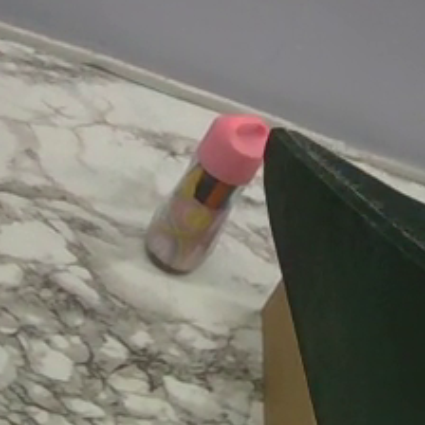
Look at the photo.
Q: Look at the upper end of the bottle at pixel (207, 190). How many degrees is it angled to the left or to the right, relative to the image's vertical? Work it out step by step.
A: Ends: upper (253, 114); lower (160, 267)
Result: 31° right
